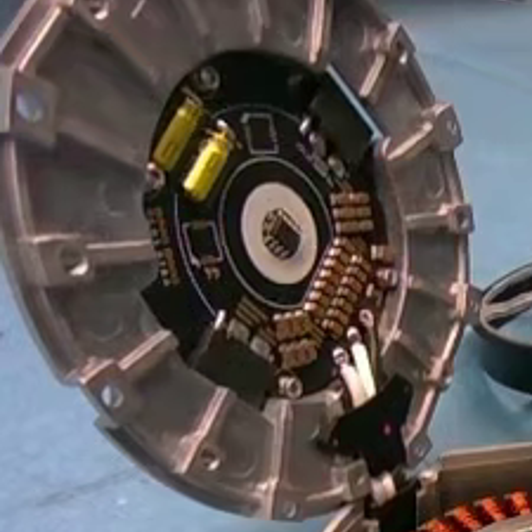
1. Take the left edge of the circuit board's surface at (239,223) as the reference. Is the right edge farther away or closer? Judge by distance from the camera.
Farther away
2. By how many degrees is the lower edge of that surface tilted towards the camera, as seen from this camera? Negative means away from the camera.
3
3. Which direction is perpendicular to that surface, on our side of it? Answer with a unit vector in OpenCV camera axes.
(0.71, -0.02, -0.70)
